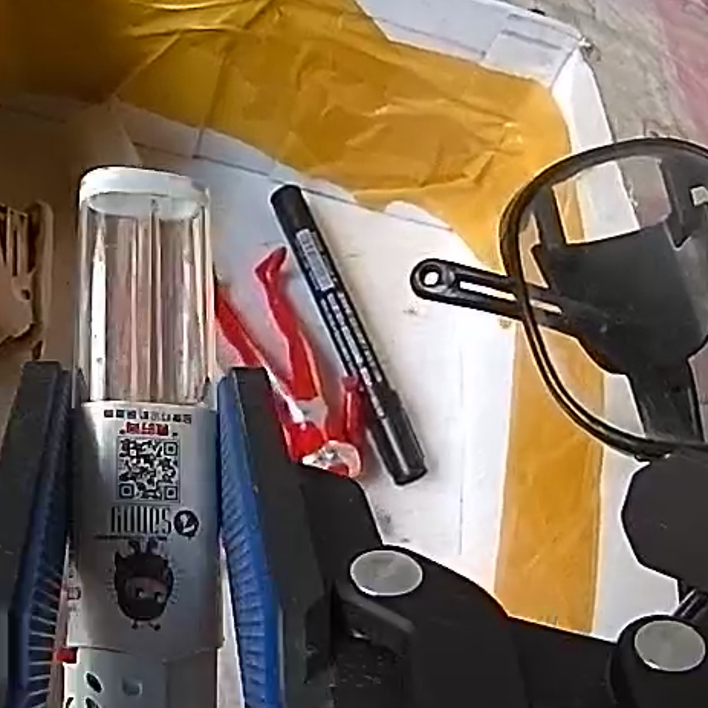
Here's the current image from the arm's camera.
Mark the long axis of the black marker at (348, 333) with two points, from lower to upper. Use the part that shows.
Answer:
(415, 480) and (279, 186)
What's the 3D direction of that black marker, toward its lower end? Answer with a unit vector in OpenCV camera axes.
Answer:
(0.40, 0.85, -0.35)
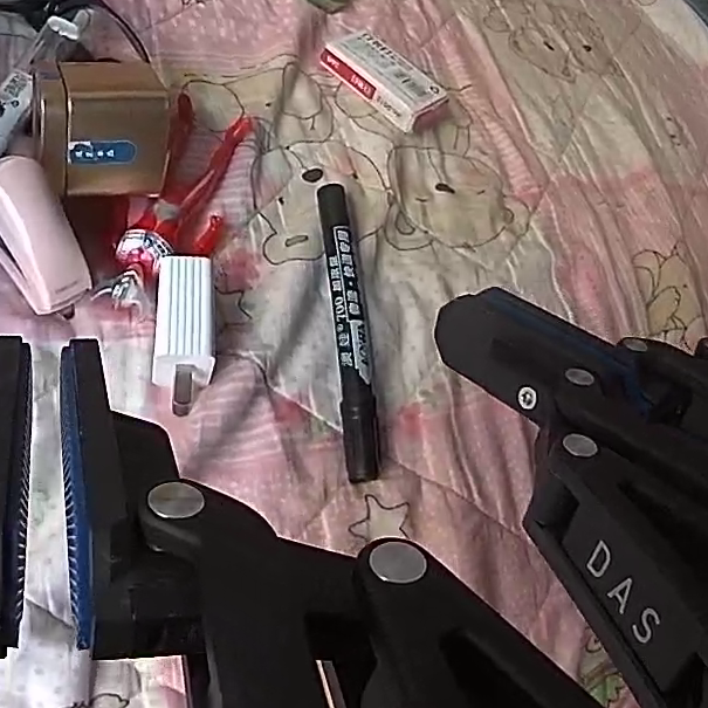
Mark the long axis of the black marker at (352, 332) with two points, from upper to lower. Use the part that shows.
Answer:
(331, 183) and (364, 482)
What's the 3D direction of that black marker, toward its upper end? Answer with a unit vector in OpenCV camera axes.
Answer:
(-0.12, -0.94, 0.33)
